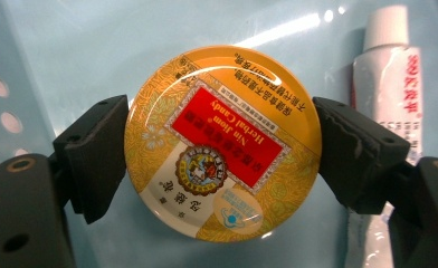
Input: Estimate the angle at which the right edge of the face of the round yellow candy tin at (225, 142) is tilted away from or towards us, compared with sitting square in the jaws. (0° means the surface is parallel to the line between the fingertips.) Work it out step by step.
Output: Normal (right, down, forward): [0.06, 0.03, -1.00]
Line between the fingertips: [1.00, 0.00, 0.07]
Result: Towards us by 1 degree
